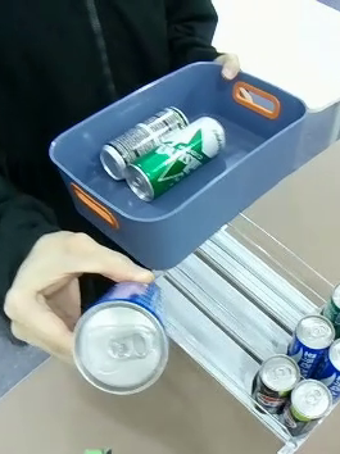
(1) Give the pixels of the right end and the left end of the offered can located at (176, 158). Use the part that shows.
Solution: (222, 127) and (132, 190)
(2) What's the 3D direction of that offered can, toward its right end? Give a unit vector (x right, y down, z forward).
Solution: x=0.71, y=-0.58, z=0.41
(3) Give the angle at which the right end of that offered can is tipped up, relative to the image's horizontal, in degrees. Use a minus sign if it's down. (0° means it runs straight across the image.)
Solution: 35
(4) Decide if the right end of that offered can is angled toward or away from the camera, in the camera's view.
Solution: Away.
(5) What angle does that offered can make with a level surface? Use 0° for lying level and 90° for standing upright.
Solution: 0 degrees.
